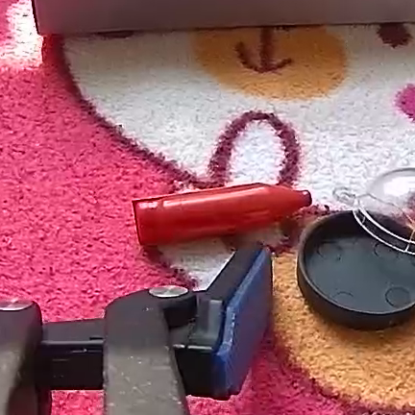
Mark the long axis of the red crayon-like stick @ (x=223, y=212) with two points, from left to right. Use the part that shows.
(x=134, y=224) and (x=312, y=199)
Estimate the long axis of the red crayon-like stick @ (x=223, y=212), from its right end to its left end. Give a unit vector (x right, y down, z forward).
(-0.98, 0.15, -0.10)
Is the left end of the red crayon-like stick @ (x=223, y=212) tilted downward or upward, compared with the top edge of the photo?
Downward
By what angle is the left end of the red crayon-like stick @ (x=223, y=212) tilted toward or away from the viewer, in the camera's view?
Toward the viewer by 7 deg
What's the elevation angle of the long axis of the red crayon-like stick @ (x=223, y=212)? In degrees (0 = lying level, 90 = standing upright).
1 deg
